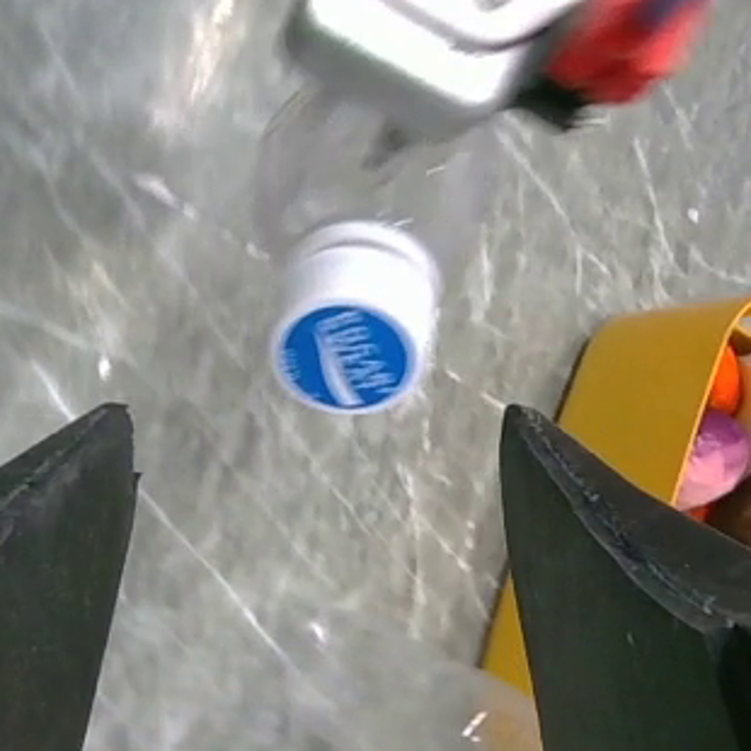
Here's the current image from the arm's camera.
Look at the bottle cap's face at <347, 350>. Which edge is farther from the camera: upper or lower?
lower
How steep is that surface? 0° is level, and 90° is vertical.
47 degrees
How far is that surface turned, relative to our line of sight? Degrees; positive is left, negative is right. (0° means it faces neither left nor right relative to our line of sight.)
8
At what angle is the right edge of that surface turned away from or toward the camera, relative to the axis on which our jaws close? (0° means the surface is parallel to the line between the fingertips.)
toward by 6 degrees
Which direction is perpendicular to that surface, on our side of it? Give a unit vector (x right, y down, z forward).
(-0.09, 0.59, -0.80)
